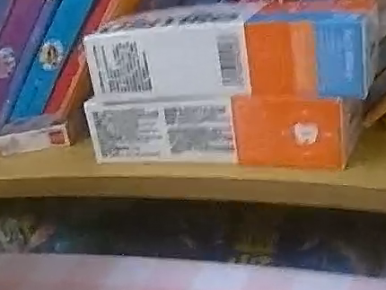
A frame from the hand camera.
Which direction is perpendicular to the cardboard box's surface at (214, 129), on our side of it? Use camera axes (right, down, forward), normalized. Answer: (-0.38, 0.39, -0.84)
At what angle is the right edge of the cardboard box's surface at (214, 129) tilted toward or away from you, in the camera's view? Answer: 23° toward
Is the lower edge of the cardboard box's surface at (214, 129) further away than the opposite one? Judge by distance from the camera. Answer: yes
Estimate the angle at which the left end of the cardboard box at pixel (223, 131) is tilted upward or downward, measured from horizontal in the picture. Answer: 0°
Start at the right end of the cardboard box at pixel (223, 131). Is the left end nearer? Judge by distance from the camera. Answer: no
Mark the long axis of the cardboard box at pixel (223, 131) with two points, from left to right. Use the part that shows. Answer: (85, 137) and (360, 134)
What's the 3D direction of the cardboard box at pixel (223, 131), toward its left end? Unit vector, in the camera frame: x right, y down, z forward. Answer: (-0.91, 0.00, 0.41)
